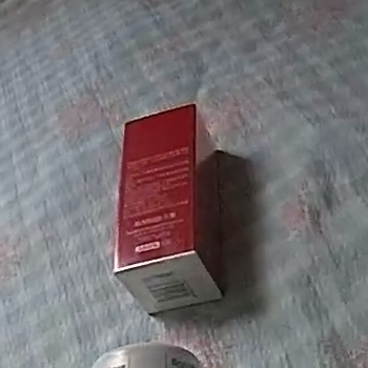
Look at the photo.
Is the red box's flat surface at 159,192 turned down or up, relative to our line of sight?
up
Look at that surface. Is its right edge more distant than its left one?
no
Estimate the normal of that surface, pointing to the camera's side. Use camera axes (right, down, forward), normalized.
(-0.34, -0.63, -0.70)
